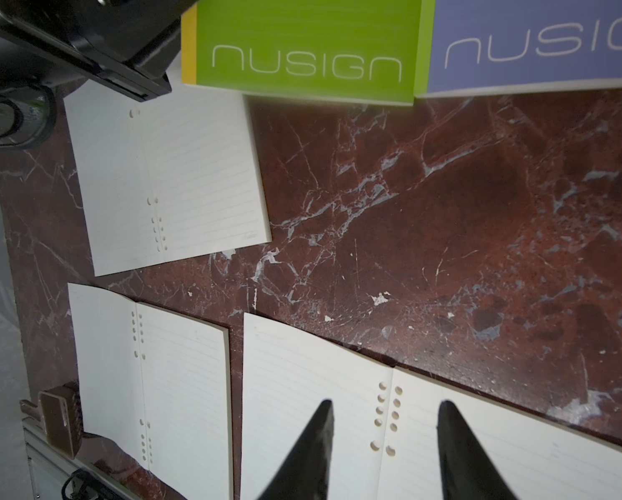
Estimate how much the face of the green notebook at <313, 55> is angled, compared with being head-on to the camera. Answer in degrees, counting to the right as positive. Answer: -15
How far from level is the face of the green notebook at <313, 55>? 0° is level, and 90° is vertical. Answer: 22°.
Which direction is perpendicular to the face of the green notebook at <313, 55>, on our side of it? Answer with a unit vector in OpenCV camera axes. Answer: [-0.27, 0.19, -0.94]
